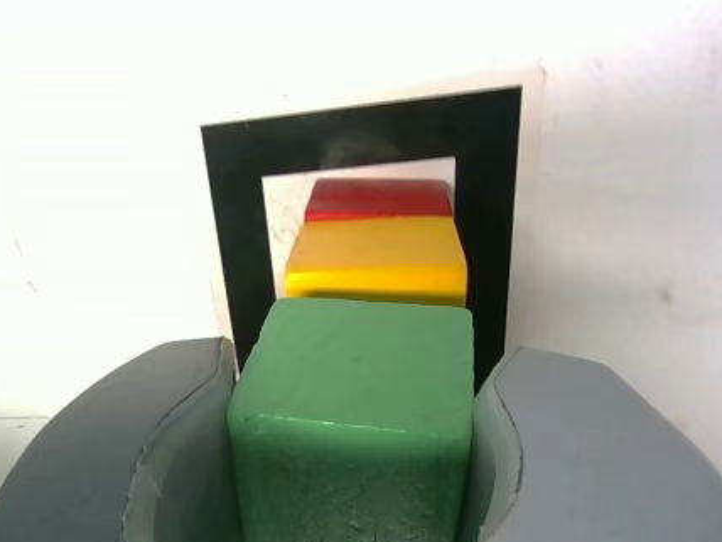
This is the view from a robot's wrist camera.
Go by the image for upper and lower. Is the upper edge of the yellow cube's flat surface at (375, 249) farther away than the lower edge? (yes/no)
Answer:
Yes
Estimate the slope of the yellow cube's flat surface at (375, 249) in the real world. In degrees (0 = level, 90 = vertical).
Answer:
88°
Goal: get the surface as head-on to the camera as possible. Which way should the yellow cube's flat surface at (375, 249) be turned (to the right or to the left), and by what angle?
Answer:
Turn it 2° to the right
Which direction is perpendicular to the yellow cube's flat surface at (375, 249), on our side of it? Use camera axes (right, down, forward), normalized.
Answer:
(-0.02, -0.93, -0.37)
